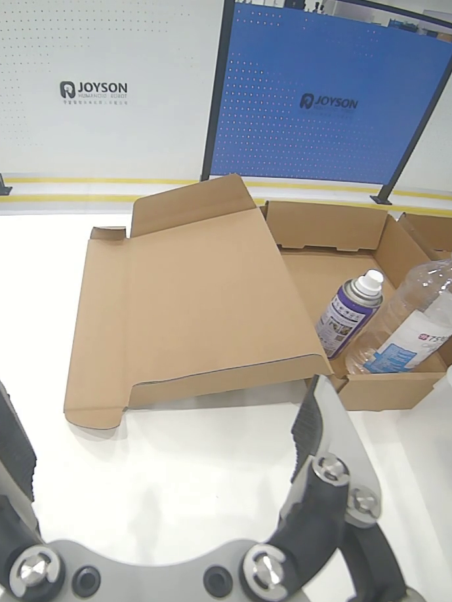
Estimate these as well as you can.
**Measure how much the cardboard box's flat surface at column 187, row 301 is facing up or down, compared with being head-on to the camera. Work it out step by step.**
Normal (right, down, forward): (-0.05, -0.70, -0.71)
Result: up by 45 degrees

